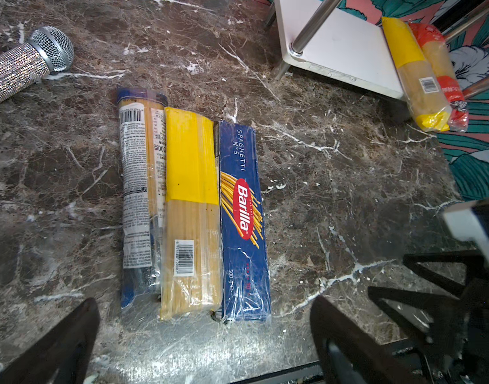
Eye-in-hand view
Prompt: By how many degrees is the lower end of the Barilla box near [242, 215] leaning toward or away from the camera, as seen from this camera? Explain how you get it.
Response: Ends: lower [247, 321]; upper [237, 119]
Axis, upper to lower (right, down, forward): x=0.05, y=0.95, z=-0.32
Result: Toward the camera by 15 degrees.

